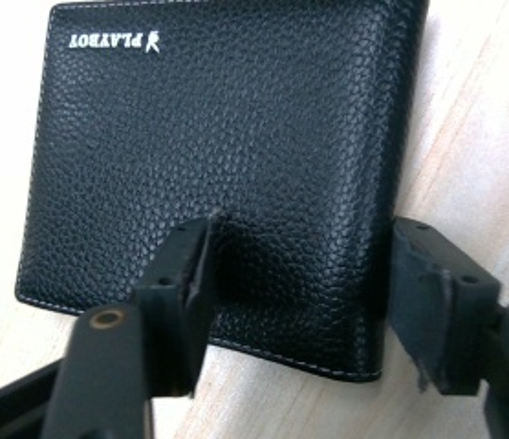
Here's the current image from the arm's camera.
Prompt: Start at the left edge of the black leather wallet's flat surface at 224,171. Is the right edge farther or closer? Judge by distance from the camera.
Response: Closer.

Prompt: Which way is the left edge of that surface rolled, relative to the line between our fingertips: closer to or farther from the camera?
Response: Farther.

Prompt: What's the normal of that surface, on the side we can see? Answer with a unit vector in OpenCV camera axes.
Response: x=-0.32, y=-0.01, z=-0.95

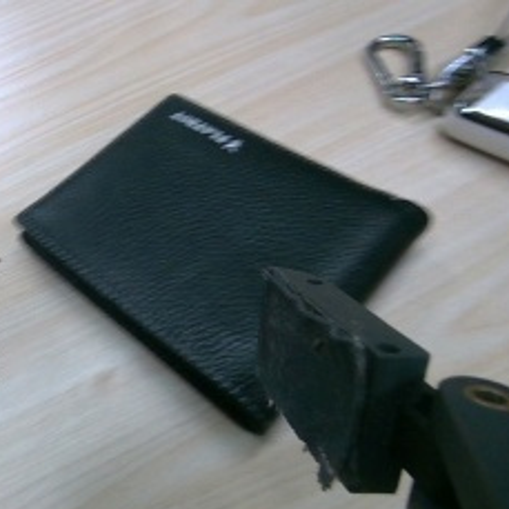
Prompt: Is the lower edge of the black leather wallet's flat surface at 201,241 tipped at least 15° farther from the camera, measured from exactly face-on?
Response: No.

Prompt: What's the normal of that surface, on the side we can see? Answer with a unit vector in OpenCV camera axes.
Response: x=0.16, y=-0.47, z=-0.87

